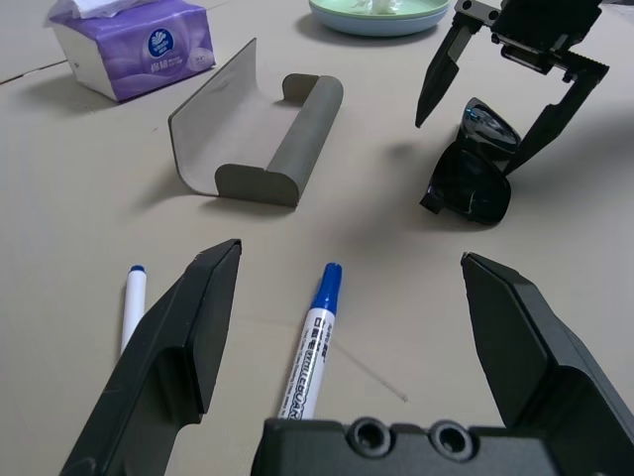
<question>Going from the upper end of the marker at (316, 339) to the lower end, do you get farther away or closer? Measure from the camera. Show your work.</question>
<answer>Ends: lower (294, 421); upper (336, 264)
Axis, upper to lower (right, down, forward): [-0.23, 0.69, -0.69]
Result: closer</answer>
